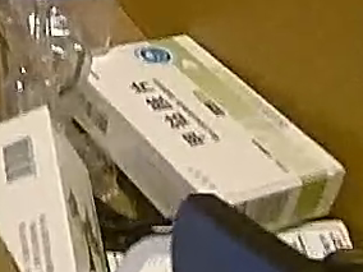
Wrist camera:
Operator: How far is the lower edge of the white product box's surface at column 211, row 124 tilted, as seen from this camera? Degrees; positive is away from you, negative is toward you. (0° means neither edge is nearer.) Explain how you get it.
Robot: Normal (right, down, forward): (0.21, -0.83, -0.52)
Result: -59
